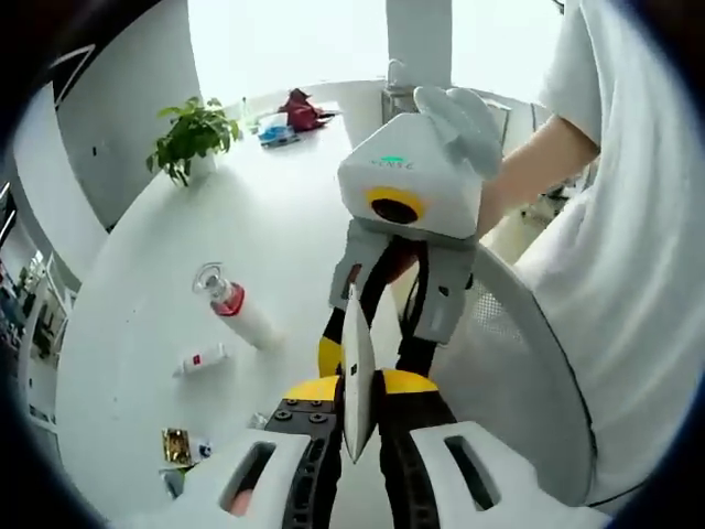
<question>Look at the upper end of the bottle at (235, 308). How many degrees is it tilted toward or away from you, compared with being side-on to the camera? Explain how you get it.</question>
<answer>Ends: upper (199, 269); lower (274, 344)
Axis, lower to upper (right, down, forward): [-0.19, -0.66, -0.73]
Result: 43° toward</answer>
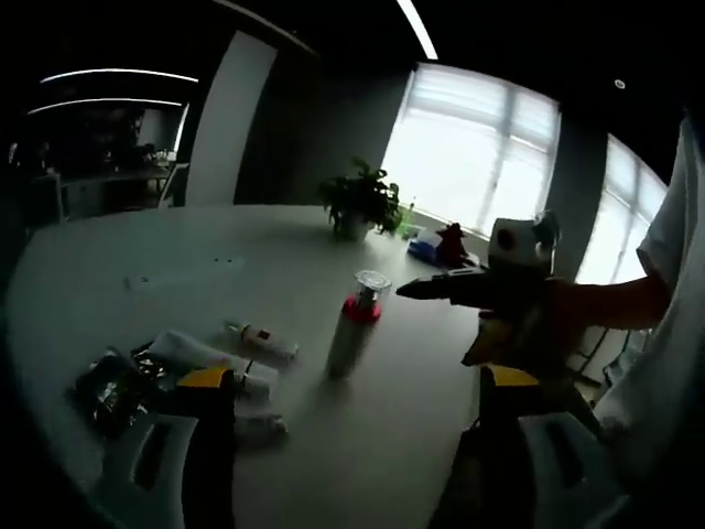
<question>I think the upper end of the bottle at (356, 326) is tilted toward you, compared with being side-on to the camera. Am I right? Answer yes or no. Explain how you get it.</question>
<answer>Ends: upper (376, 272); lower (335, 379)
Axis, lower to upper (right, down, forward): [0.31, -0.91, -0.27]
Result: Yes</answer>
